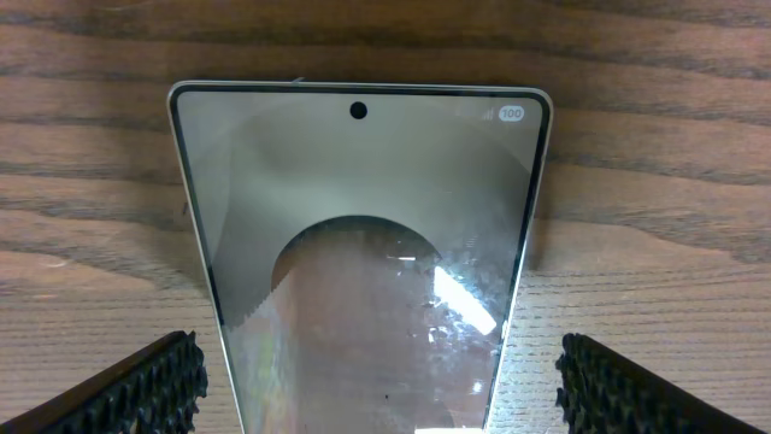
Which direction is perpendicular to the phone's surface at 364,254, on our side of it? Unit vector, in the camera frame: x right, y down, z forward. [0.02, 0.44, -0.90]
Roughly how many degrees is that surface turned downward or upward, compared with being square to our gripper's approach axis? 0 deg
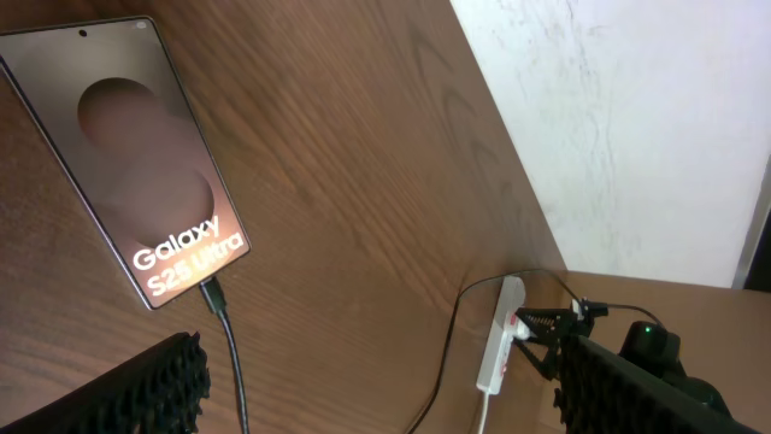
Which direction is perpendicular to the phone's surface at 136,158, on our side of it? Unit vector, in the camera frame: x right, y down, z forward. [0.76, 0.08, -0.64]
